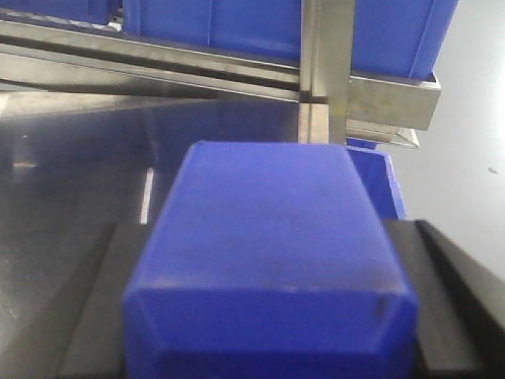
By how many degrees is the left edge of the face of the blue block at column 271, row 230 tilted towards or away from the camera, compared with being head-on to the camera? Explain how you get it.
Normal (right, down, forward): [-0.04, -0.88, -0.47]
Result: away by 2°
